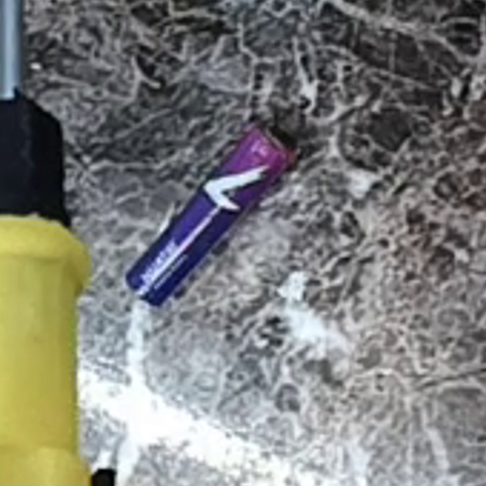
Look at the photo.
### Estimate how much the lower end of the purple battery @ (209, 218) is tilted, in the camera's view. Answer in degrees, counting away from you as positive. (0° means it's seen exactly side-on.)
17

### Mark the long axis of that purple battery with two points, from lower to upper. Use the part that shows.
(140, 296) and (276, 138)

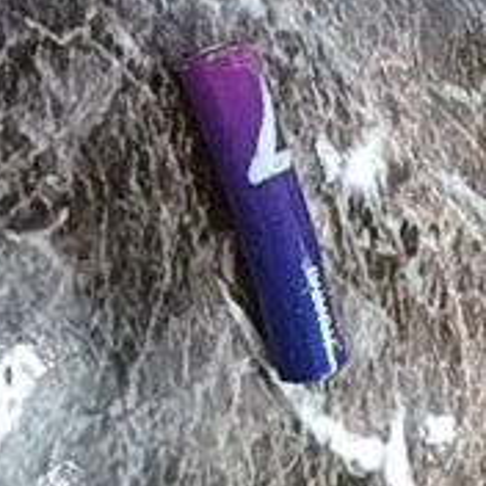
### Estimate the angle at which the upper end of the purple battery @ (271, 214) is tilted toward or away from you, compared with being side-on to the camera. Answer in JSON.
{"direction": "toward", "degrees": 11}

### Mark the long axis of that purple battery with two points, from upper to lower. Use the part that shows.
(217, 50) and (312, 382)

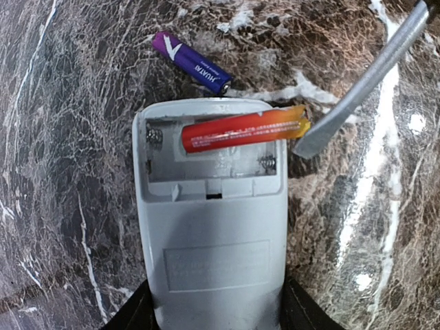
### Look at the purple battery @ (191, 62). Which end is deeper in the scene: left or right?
The left end

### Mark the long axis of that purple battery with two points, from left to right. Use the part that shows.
(153, 36) and (227, 89)

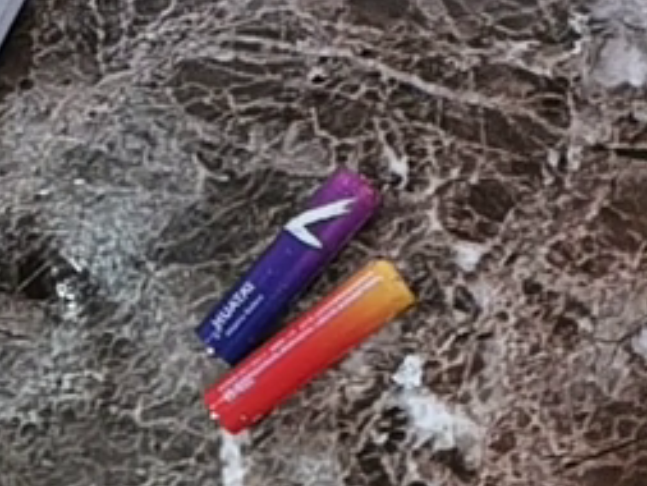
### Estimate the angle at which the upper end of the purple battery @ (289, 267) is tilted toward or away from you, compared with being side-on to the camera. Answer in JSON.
{"direction": "away", "degrees": 2}

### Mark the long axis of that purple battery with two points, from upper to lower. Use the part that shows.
(365, 180) and (213, 354)

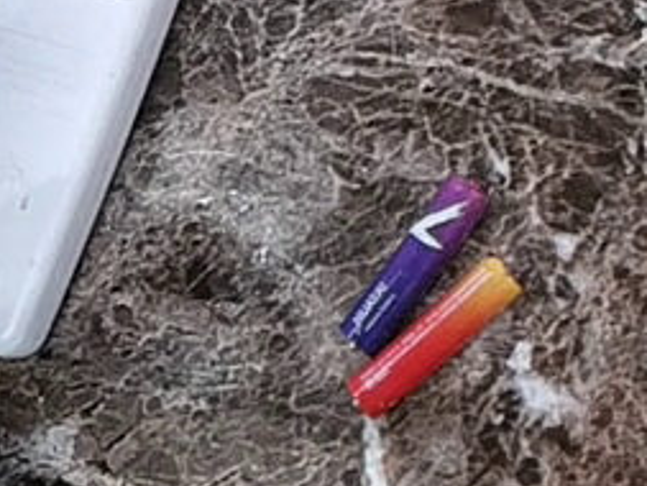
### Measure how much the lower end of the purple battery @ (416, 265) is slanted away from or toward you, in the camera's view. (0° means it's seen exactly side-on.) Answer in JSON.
{"direction": "none", "degrees": 0}

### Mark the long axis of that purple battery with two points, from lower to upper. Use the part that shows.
(355, 344) and (475, 184)

